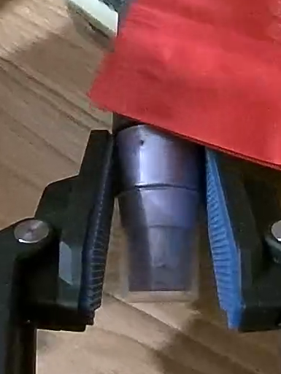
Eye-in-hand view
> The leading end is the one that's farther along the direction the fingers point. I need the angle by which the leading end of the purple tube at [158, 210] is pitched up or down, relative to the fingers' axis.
49 degrees up
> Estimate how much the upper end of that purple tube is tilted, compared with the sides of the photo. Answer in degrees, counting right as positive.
-1
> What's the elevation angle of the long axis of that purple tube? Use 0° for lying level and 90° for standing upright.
13 degrees
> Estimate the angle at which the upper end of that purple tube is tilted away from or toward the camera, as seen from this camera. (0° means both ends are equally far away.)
4 degrees away from the camera
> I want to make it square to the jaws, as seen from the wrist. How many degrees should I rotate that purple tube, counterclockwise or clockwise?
turn it 1 degree clockwise
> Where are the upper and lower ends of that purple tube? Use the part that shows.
[157, 123] and [160, 296]
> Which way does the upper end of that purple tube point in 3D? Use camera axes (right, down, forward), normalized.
x=-0.01, y=-0.99, z=0.13
